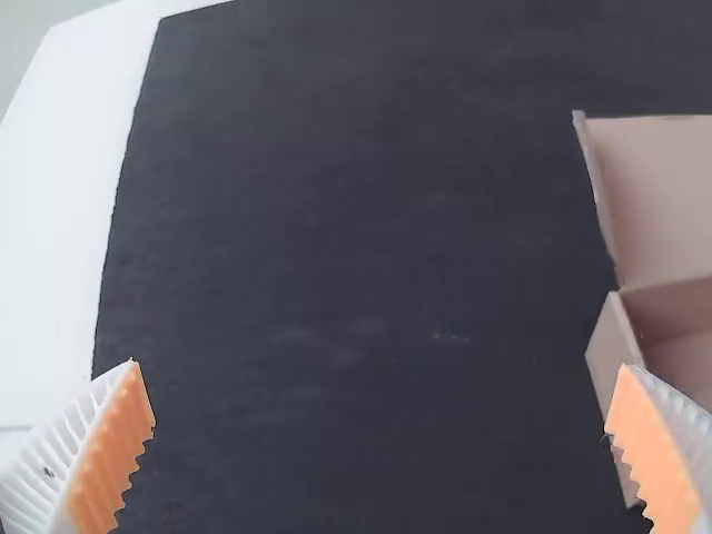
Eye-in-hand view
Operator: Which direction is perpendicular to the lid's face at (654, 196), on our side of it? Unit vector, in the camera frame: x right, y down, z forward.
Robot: x=0.02, y=-0.35, z=-0.94
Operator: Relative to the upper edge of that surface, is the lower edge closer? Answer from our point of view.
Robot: yes
